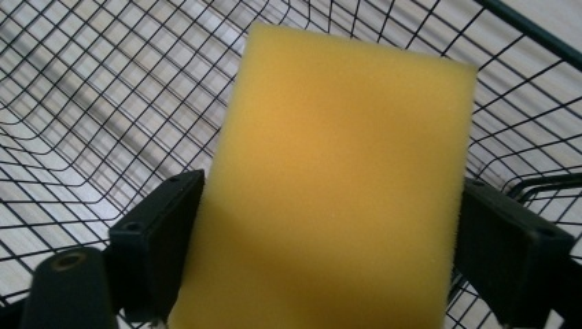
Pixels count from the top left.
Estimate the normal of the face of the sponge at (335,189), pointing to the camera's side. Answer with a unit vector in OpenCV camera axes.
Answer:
[-0.04, -0.10, -0.99]
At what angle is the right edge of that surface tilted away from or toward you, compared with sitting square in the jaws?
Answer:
Toward by 3°
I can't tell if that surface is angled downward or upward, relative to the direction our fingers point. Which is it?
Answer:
Up
